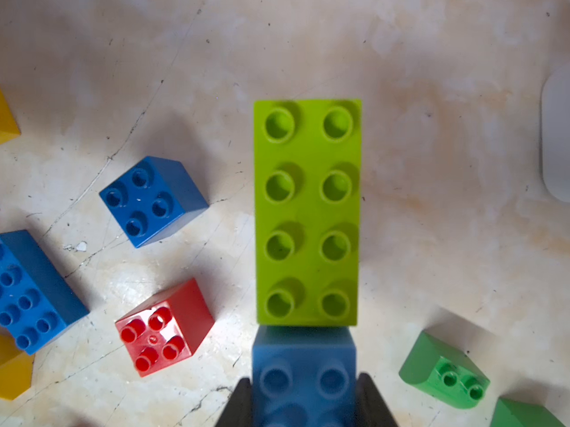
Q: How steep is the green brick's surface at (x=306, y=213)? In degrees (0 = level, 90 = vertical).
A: 3°
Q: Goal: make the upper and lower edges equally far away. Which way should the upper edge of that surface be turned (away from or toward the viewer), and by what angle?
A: turn it 2° away from the viewer
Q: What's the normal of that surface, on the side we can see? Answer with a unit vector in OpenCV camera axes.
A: (-0.09, 0.04, -1.00)
